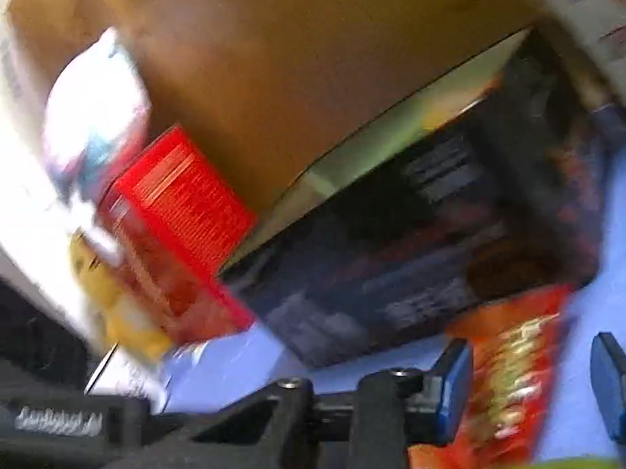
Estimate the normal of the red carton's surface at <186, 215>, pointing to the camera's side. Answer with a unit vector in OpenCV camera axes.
x=0.56, y=-0.26, z=-0.78

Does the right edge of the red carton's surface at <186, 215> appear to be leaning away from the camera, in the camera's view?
Yes.

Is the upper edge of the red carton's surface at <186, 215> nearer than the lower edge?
No.

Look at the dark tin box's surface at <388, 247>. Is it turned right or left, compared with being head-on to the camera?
Left.

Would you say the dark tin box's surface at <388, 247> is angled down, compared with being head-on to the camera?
Yes.

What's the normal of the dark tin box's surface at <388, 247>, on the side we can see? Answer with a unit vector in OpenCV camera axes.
x=-0.50, y=0.60, z=-0.63

